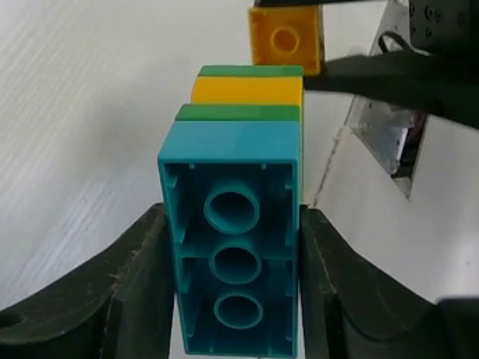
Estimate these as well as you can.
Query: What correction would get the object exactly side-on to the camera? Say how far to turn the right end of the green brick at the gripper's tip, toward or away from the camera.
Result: Turn it 6 degrees away from the camera
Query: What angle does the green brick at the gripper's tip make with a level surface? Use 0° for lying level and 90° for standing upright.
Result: 49 degrees
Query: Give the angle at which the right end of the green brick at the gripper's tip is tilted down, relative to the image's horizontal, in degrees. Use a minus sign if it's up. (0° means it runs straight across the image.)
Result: 0
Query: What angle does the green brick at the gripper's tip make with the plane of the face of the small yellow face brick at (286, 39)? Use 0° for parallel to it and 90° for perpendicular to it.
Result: 6 degrees
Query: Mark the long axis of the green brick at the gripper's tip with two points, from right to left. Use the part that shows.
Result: (300, 113) and (176, 112)
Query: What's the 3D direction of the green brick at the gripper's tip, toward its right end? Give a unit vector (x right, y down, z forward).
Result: [0.99, 0.01, -0.10]
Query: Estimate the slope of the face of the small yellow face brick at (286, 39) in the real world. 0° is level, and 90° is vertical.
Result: 64 degrees
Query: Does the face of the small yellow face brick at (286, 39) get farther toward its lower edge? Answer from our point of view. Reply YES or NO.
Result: YES
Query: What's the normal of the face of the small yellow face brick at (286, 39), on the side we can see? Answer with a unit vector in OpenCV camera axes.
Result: [-0.21, 0.43, -0.88]
